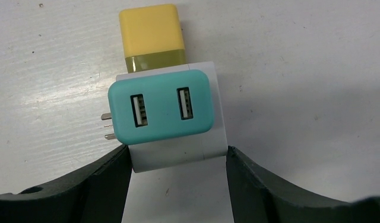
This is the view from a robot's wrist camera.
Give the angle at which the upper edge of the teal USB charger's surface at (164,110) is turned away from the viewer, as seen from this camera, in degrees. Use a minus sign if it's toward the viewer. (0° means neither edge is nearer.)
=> 1
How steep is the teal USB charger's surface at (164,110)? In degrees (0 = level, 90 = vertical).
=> 3°
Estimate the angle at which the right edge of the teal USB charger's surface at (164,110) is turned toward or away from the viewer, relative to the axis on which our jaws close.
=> away by 7°
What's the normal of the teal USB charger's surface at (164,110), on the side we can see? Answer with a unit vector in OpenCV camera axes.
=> [0.12, 0.00, -0.99]
